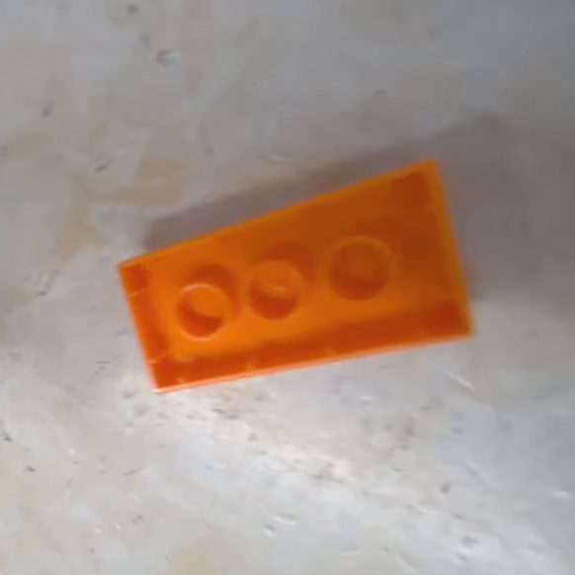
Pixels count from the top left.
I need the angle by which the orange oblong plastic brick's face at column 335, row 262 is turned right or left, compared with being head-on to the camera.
10 degrees left

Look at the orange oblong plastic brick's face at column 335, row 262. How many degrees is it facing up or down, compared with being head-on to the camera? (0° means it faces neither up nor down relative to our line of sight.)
11 degrees down

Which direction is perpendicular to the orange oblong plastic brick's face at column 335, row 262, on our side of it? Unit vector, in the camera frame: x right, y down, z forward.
(-0.22, 0.21, -0.95)

